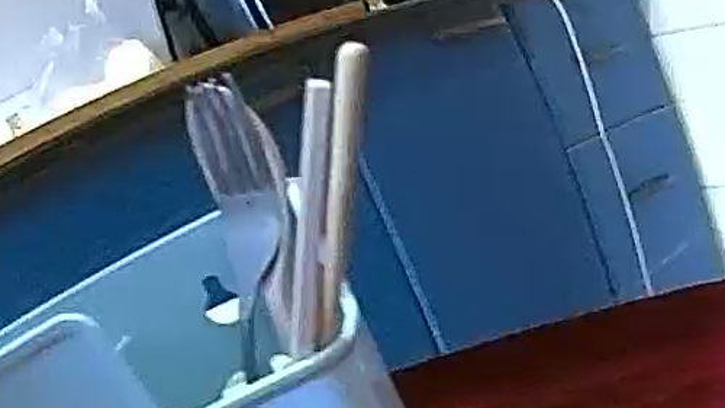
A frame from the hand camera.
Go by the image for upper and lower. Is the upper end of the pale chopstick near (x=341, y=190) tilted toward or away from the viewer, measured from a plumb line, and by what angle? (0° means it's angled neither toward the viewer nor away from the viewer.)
31 degrees toward
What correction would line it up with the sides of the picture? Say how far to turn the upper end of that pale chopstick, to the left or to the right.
turn it 5 degrees left
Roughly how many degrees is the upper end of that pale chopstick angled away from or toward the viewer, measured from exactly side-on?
32 degrees toward
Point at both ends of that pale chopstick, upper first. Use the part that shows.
(x=355, y=42) and (x=328, y=340)
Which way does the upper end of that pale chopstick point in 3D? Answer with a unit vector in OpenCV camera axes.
(0.09, -0.85, -0.52)
